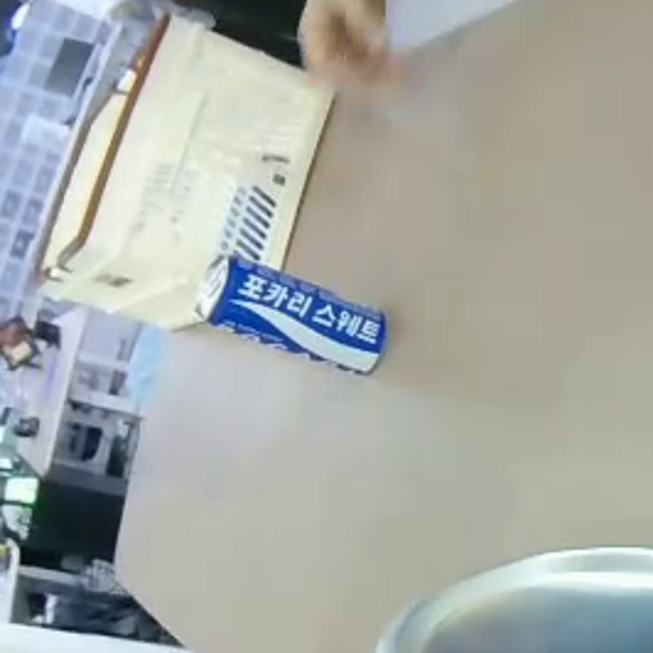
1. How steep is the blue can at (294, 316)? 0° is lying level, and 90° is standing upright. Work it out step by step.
Ends: right (383, 349); left (204, 285)
Axis, left to right (right, down, forward): (0.87, 0.33, 0.36)
Up: (-0.89, -0.30, -0.35)
Result: 88 degrees
